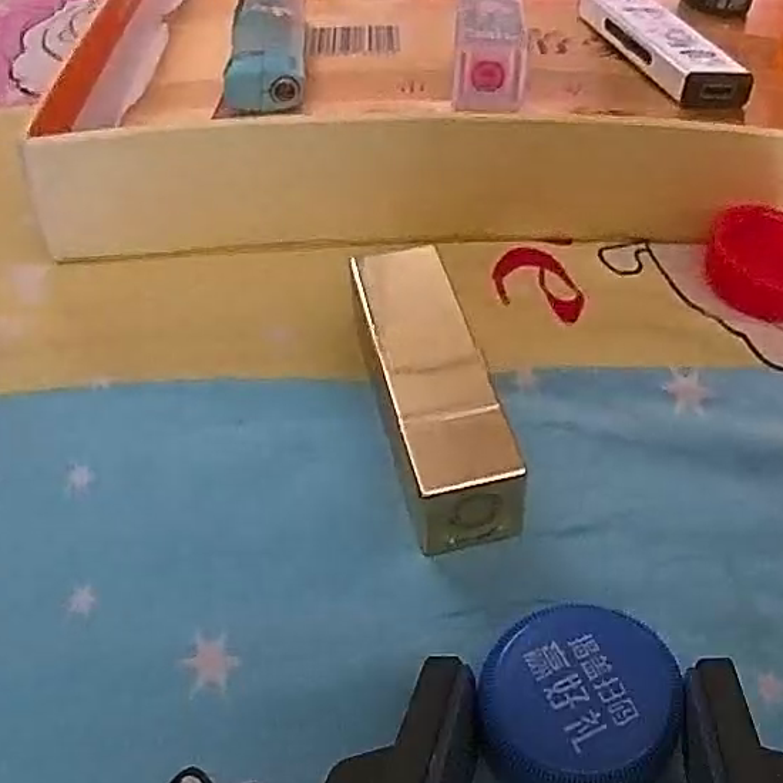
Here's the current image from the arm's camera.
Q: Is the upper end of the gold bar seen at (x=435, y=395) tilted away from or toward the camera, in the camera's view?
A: Away from the camera.
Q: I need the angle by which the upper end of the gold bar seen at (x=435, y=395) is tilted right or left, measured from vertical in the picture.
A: 18 degrees left.
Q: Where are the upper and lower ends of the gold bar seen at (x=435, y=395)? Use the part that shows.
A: (x=387, y=247) and (x=485, y=543)
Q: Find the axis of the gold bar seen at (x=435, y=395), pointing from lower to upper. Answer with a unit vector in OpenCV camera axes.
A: [-0.22, -0.74, 0.63]
